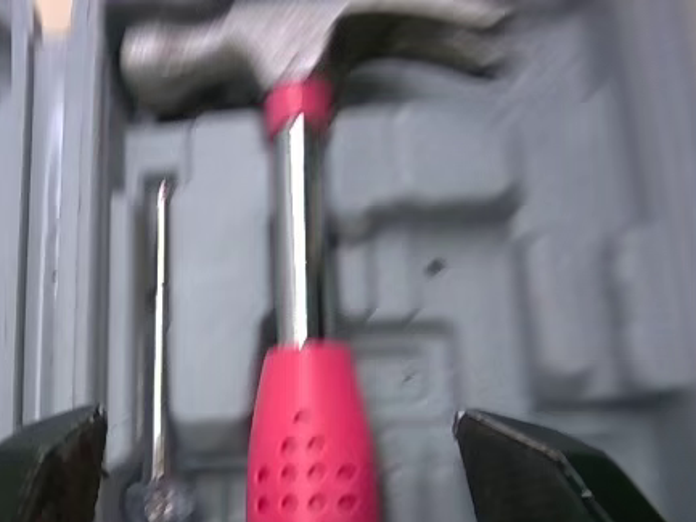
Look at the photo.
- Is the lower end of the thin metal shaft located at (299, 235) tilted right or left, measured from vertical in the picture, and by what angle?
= Right by 2°.
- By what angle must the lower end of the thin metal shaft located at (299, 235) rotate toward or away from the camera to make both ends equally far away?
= Turn it away from the camera by 22°.
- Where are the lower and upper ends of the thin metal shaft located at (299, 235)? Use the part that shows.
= (303, 345) and (295, 116)
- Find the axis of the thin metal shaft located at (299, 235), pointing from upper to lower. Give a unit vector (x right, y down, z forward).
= (0.06, 0.95, -0.32)
